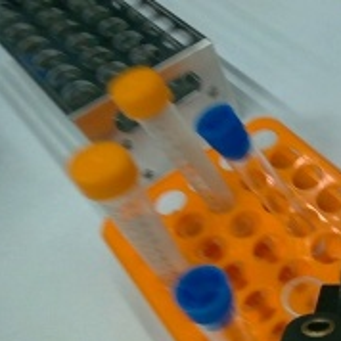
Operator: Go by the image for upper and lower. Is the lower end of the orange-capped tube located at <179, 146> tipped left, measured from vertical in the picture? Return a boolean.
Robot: false
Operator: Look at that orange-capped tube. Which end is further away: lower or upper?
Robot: the lower end
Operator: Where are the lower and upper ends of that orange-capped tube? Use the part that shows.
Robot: <228, 210> and <124, 72>
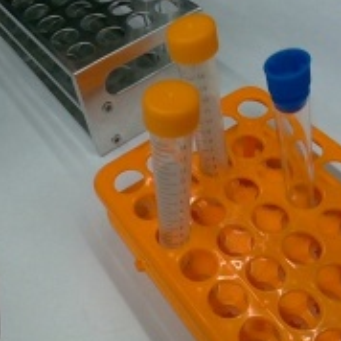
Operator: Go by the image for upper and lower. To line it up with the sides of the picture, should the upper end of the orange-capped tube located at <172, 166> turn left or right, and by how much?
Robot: turn it 1 degree right
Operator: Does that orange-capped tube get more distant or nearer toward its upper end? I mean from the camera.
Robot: nearer
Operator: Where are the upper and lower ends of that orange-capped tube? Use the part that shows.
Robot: <171, 81> and <173, 248>
